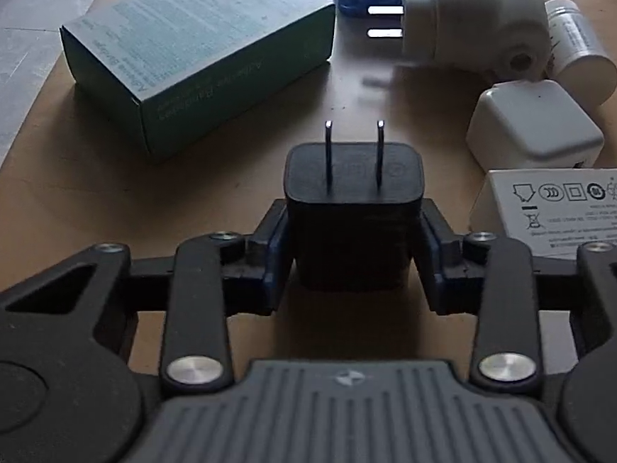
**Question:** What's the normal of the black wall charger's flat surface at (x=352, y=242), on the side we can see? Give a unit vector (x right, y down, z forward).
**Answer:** [-0.08, 0.75, -0.66]

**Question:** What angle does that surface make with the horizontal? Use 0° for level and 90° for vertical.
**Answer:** 84 degrees

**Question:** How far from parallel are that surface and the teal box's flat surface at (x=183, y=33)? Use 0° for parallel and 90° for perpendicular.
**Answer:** 84 degrees

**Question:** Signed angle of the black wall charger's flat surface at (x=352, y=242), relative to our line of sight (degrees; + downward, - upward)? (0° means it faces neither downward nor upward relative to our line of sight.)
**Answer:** 50

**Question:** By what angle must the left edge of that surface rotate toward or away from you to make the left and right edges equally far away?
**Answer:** Turn it 1 degree toward me

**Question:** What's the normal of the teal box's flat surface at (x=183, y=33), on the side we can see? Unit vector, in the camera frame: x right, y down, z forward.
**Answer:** [0.05, -0.58, -0.82]

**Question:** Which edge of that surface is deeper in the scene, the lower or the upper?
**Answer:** Upper

